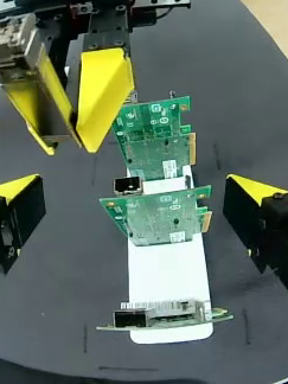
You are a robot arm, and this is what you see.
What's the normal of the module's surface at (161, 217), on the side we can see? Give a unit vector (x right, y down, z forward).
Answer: x=0.06, y=0.90, z=-0.44
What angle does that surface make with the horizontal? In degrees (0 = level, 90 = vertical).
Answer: 89°
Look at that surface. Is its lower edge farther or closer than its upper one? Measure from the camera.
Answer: farther
